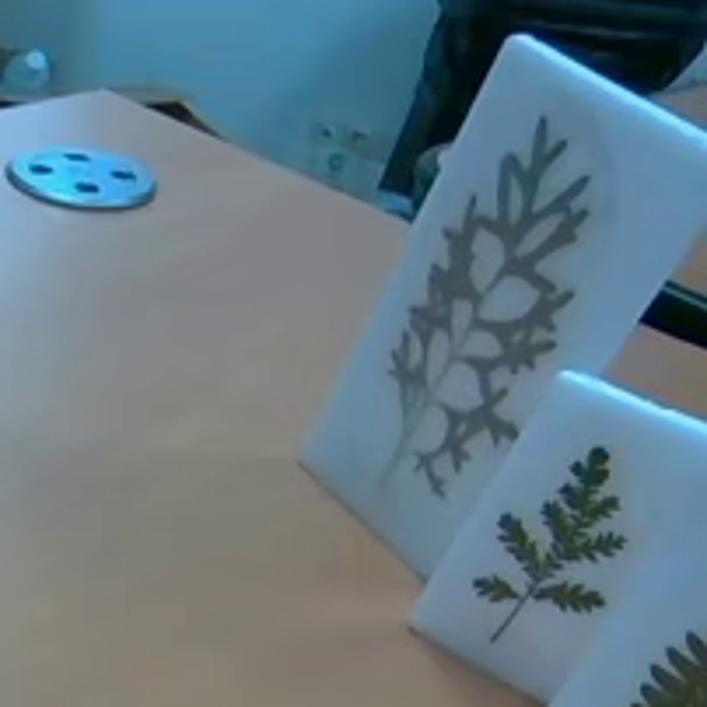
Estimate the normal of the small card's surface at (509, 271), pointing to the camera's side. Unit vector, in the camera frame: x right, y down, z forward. [-0.69, -0.07, -0.72]
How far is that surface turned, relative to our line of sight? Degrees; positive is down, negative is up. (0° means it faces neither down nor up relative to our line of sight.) -8
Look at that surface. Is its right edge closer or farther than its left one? closer
